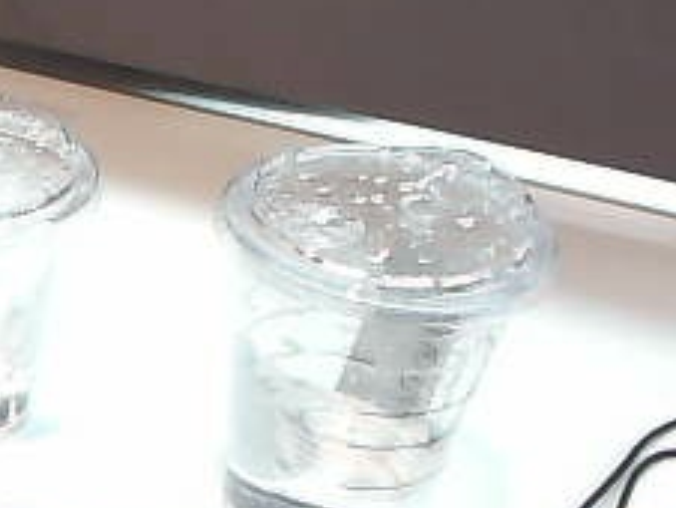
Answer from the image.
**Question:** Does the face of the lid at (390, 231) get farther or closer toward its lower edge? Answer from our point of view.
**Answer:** closer

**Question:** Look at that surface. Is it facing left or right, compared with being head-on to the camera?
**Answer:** right

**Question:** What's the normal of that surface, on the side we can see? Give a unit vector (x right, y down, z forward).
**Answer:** (0.18, -0.80, -0.57)

